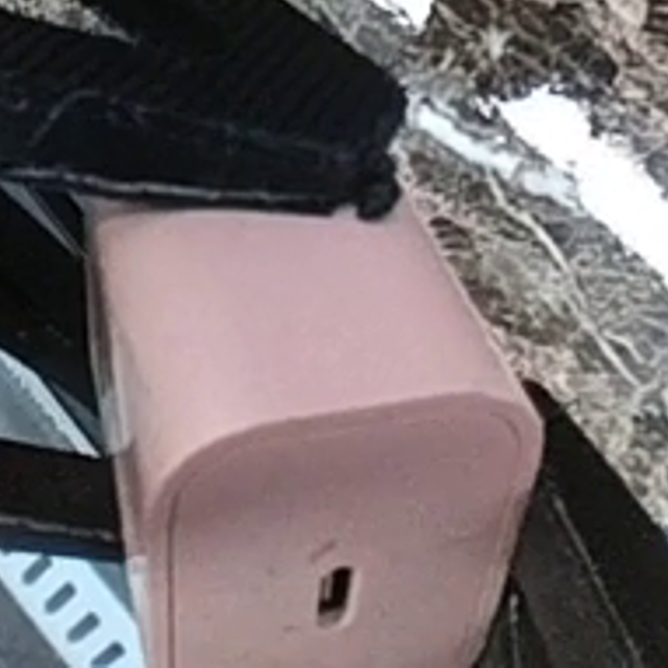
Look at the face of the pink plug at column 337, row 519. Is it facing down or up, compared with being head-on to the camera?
Down
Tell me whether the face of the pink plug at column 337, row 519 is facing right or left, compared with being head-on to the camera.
Right
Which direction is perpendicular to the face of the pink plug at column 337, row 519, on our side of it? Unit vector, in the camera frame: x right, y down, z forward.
x=0.27, y=0.66, z=-0.71
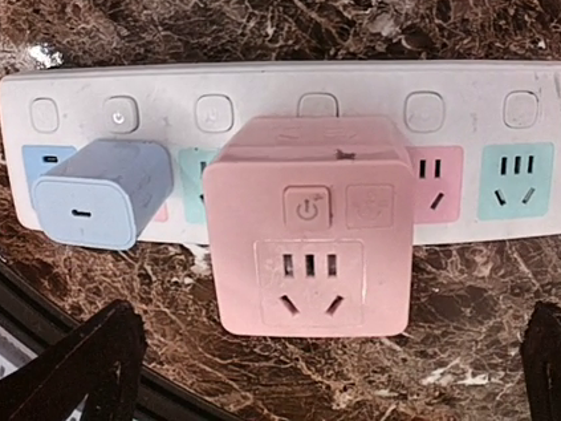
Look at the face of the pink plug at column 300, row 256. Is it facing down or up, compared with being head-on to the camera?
Down
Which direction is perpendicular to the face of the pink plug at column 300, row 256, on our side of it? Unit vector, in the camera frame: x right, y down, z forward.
x=-0.13, y=0.38, z=-0.91
